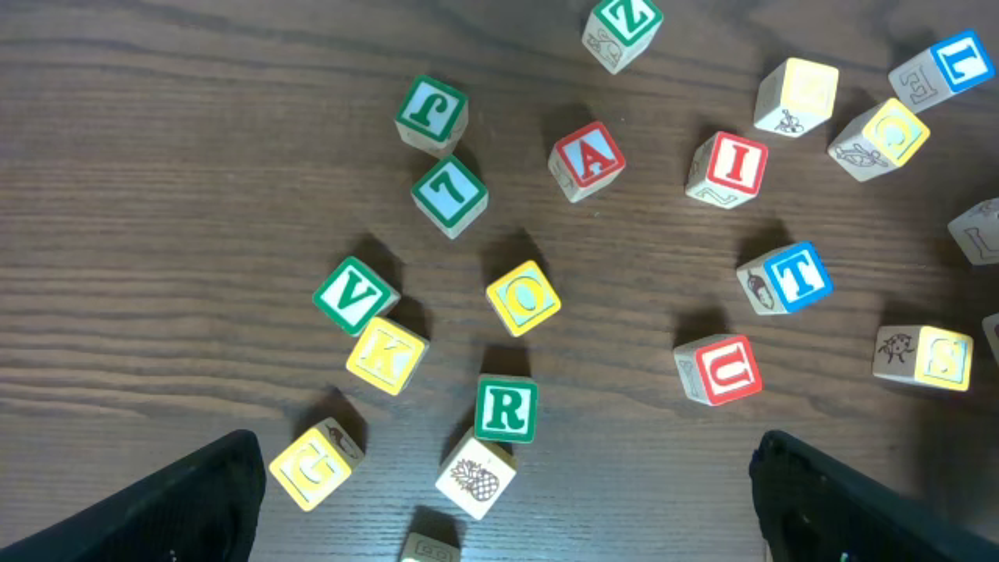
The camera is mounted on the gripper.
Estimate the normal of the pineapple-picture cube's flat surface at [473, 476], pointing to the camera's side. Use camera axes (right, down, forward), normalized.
(0.04, -0.08, -1.00)

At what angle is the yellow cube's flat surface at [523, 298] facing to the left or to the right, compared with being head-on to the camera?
5° right

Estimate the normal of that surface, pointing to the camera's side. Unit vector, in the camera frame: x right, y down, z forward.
(0.04, -0.09, -0.99)

